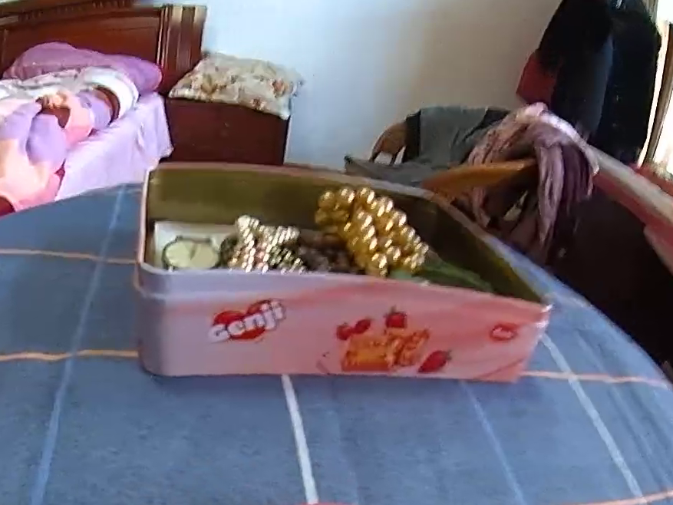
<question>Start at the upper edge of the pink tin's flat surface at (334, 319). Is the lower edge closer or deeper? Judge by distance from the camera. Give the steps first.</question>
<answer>Normal (right, down, forward): (0.32, 0.38, -0.87)
Result: Deeper.</answer>
